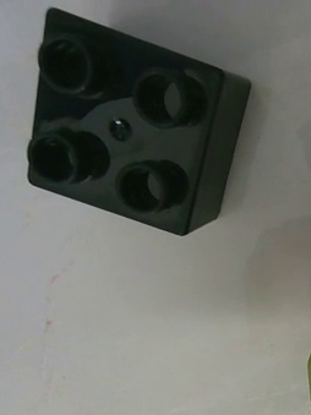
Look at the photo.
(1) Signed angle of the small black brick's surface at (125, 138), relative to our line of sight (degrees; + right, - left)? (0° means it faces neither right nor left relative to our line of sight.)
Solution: -24
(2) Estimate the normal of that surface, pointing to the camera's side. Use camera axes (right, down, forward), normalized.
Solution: (-0.36, 0.15, -0.92)
